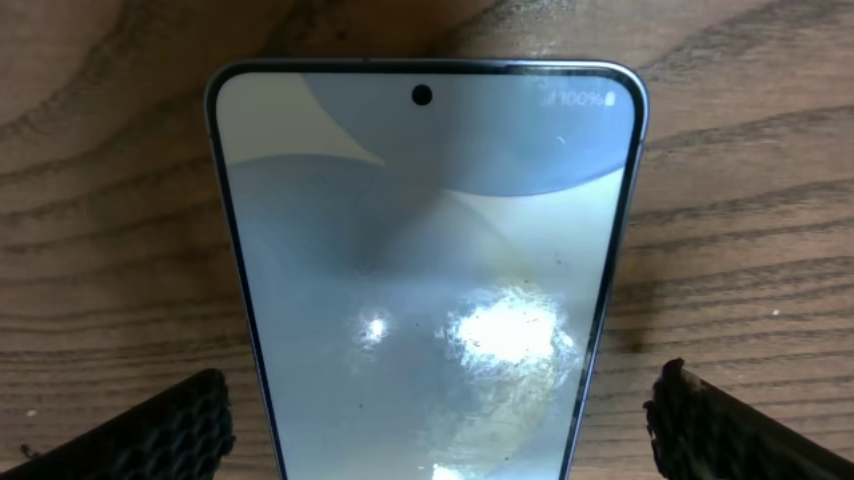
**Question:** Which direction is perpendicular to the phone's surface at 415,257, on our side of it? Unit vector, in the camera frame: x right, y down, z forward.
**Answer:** (-0.03, 0.43, -0.90)

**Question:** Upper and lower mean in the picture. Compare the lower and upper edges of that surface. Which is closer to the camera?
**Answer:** Upper

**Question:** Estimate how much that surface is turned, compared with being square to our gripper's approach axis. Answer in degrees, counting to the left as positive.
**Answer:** 1

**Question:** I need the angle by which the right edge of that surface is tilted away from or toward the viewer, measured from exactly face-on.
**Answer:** Toward by 3 degrees

